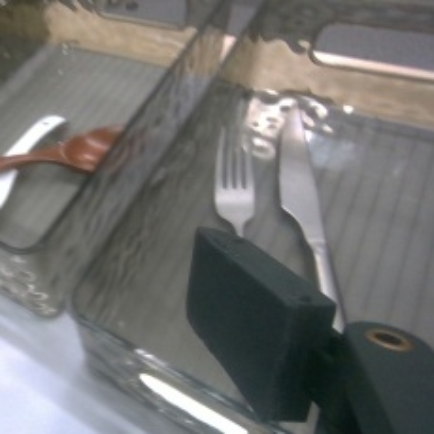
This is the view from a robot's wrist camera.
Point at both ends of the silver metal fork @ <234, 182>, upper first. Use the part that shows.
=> <227, 128> and <240, 236>
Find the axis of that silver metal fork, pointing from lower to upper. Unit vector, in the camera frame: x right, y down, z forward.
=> x=-0.06, y=-0.81, z=0.58
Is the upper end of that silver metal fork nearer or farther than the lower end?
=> Farther
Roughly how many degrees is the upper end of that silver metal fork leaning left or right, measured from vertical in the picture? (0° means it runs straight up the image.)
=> 7 degrees left
